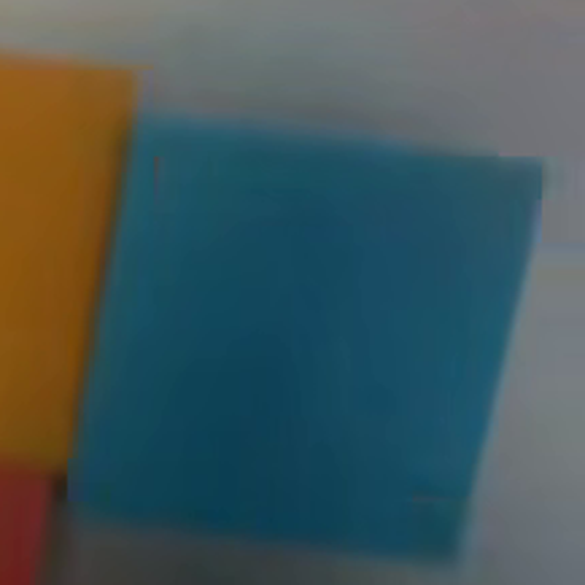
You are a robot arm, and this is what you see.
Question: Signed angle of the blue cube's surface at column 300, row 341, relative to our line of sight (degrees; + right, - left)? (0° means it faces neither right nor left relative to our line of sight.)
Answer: 13

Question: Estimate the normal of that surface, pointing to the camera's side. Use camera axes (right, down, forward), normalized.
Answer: x=0.22, y=-0.01, z=-0.97

